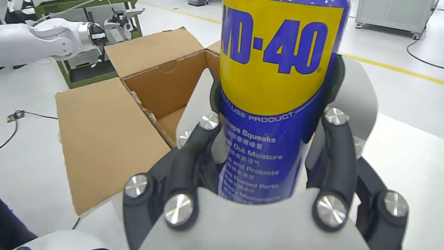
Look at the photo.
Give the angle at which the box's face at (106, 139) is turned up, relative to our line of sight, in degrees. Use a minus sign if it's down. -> 51
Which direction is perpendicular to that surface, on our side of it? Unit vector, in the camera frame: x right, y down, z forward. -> x=-0.03, y=-0.76, z=-0.65
